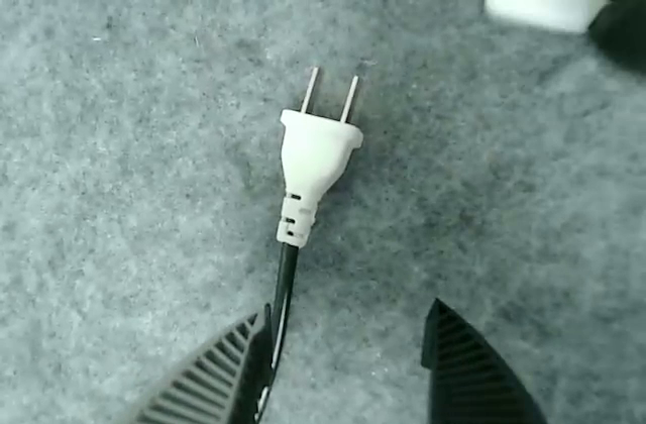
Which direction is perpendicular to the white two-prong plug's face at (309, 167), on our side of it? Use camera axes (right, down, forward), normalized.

(-0.28, 0.04, -0.96)

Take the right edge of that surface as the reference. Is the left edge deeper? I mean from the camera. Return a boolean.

True

